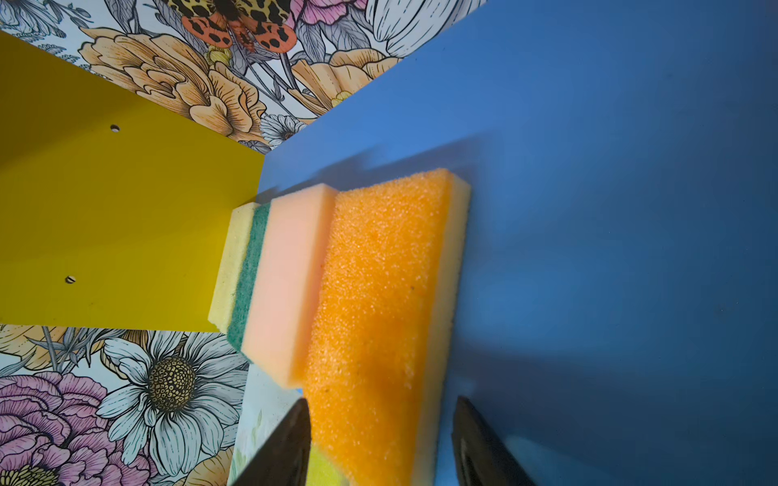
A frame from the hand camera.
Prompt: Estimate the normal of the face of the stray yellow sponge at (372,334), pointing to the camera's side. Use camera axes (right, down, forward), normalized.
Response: x=-0.68, y=-0.25, z=-0.69

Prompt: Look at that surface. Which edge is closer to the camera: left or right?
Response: Right

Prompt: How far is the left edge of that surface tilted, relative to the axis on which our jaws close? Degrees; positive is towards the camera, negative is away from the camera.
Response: -45

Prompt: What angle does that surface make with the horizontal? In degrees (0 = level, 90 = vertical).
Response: 2°

